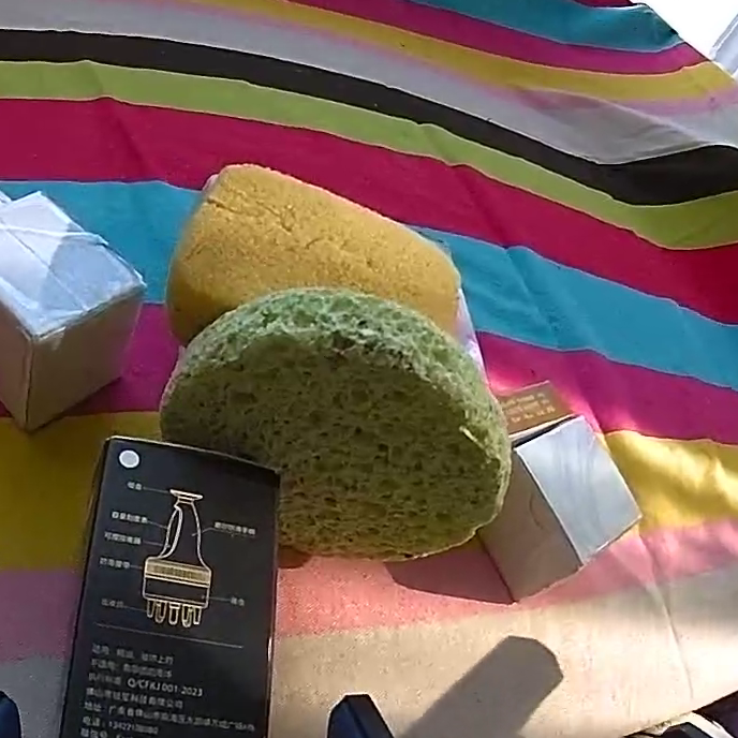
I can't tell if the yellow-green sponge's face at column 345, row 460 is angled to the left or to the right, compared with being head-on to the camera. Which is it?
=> left
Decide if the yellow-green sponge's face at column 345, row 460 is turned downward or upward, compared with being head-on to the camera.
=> down
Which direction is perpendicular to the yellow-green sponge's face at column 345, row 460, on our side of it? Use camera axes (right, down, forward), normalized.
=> (-0.14, 0.65, -0.75)
